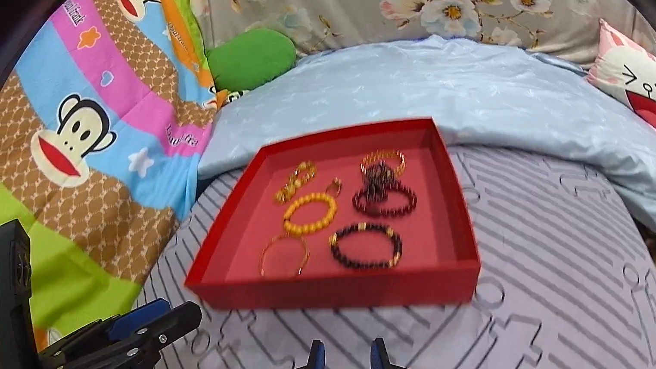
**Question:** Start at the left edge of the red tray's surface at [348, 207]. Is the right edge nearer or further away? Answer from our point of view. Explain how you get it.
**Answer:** Normal (right, down, forward): x=-0.29, y=-0.78, z=-0.56
Result: nearer

